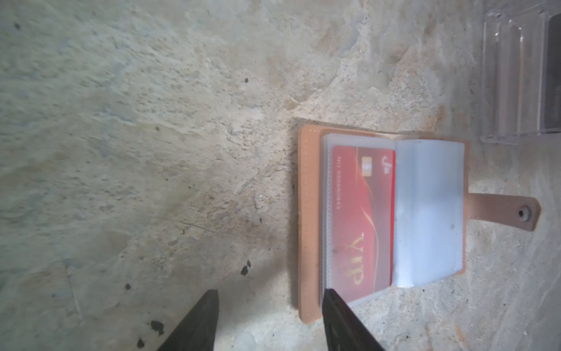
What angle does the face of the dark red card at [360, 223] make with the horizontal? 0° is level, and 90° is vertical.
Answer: 3 degrees
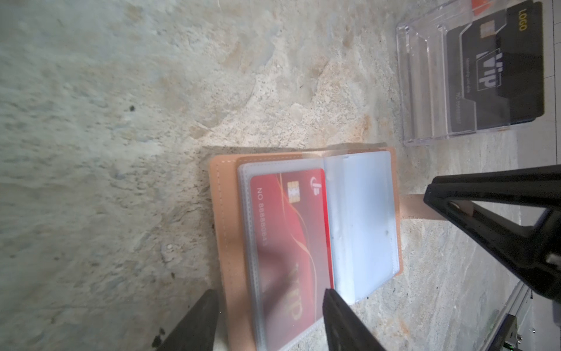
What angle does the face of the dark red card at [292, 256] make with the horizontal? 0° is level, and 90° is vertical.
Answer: 3 degrees
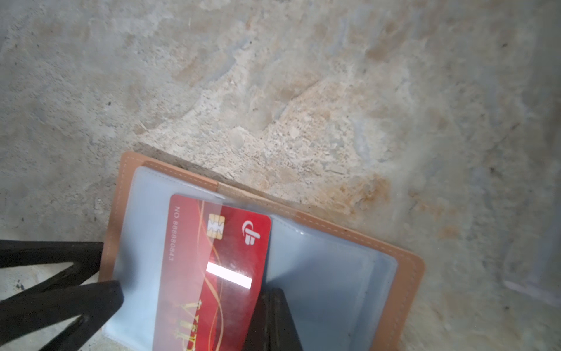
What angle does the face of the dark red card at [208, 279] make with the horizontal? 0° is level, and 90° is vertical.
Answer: 1 degree
